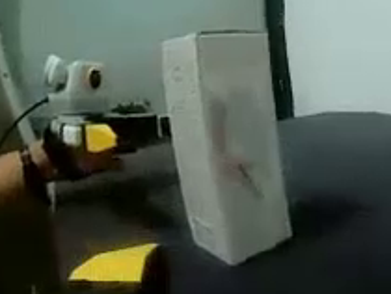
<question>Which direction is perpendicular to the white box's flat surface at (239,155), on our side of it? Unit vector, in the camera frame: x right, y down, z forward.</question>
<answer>x=0.45, y=0.13, z=-0.89</answer>
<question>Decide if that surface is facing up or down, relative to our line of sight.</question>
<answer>Down</answer>
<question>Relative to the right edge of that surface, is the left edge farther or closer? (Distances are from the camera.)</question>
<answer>Closer</answer>
